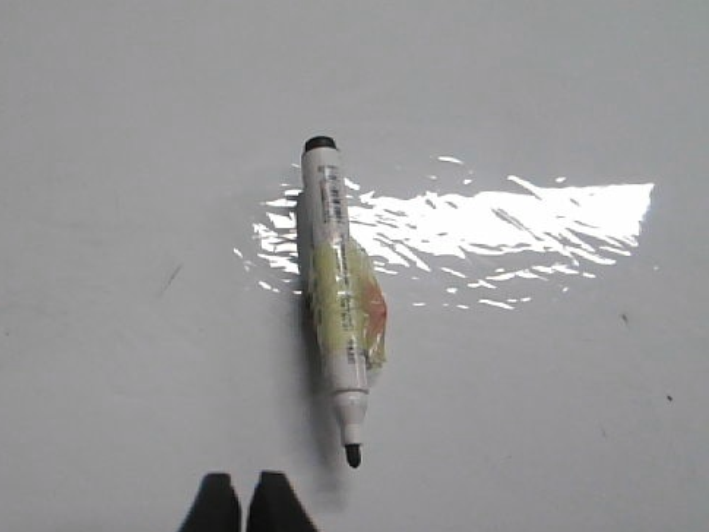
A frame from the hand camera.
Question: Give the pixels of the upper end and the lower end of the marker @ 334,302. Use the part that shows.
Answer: 313,137 and 356,466

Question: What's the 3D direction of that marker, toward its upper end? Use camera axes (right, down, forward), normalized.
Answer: (-0.13, -0.91, 0.40)

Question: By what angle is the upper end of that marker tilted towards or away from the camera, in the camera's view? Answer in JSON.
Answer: {"direction": "away", "degrees": 22}

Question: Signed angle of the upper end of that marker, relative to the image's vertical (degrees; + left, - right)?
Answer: 7

